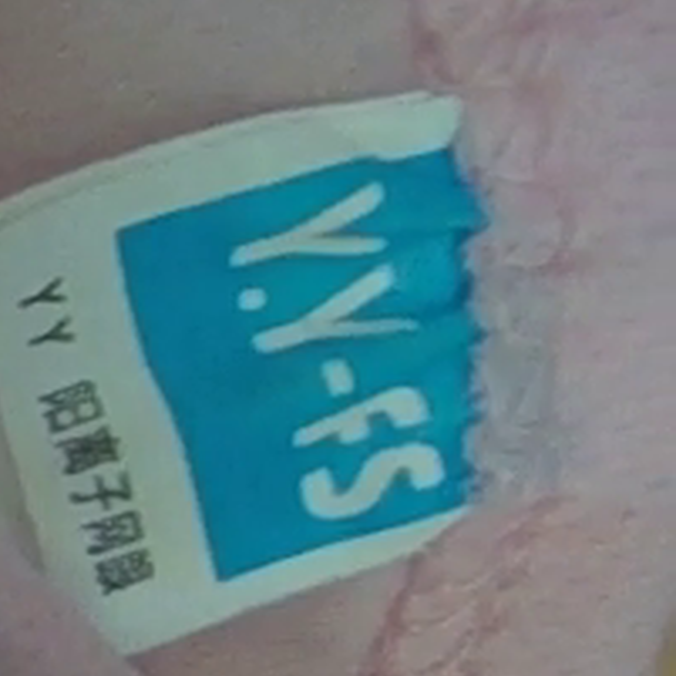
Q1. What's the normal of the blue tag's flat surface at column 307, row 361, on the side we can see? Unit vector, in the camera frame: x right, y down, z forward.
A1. (0.30, 0.18, -0.94)

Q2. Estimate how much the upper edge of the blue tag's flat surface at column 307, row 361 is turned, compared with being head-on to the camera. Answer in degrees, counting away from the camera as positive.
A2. -11

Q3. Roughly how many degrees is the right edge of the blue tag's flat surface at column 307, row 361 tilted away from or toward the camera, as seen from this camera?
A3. 17 deg away from the camera

